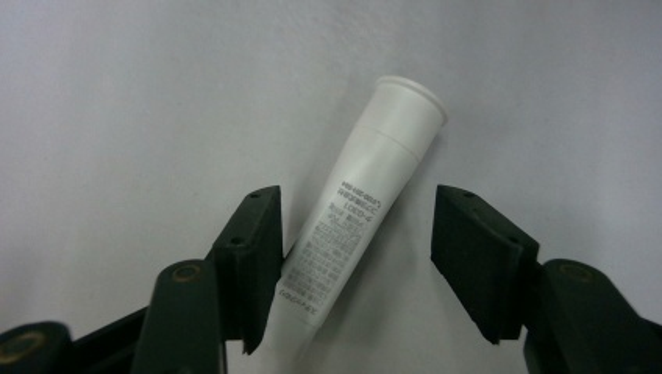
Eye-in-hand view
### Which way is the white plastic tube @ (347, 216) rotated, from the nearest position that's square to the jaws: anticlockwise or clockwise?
clockwise

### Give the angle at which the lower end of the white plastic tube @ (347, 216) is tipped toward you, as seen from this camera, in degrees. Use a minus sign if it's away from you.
-5

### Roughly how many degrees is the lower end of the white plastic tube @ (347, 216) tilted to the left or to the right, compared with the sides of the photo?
to the left by 29 deg

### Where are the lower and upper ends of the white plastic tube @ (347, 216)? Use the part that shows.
(271, 354) and (419, 85)

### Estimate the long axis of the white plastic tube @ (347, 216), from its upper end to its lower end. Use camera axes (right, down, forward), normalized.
(-0.48, 0.88, 0.03)

